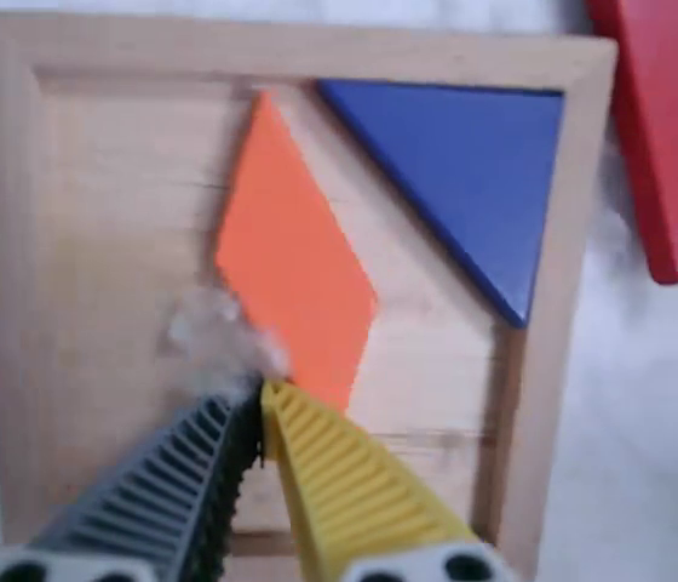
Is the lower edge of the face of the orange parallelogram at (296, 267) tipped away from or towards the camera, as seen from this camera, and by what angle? 10 degrees away from the camera
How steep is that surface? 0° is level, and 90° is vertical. 2 degrees
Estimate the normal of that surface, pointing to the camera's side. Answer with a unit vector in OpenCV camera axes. (0.18, 0.21, -0.96)
